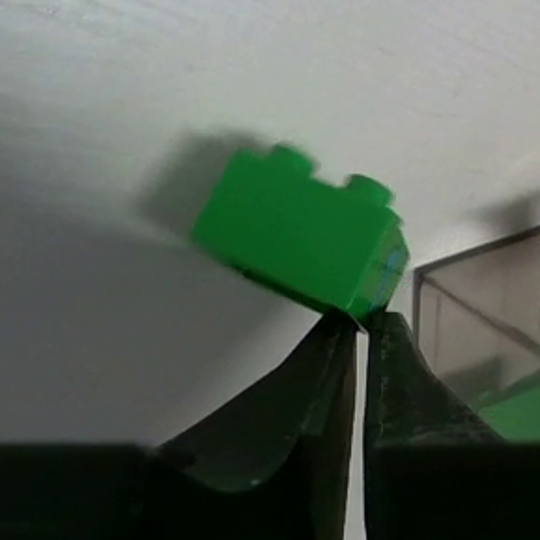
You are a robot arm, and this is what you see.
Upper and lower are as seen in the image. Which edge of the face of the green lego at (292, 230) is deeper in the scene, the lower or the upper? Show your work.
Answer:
Normal (right, down, forward): x=-0.24, y=-0.18, z=-0.95
Result: upper
